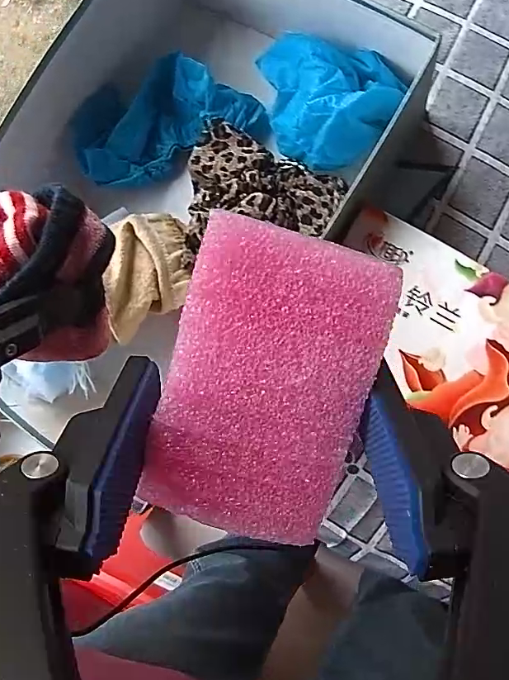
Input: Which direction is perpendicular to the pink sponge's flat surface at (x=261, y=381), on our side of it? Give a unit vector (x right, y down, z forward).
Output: [-0.05, 0.10, -0.99]
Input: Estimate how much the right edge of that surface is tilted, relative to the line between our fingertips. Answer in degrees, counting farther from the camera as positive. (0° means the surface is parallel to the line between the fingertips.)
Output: -3
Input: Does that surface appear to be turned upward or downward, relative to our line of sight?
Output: Down.
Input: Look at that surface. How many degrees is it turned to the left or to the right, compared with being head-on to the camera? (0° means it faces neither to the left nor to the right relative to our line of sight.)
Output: 2° left.
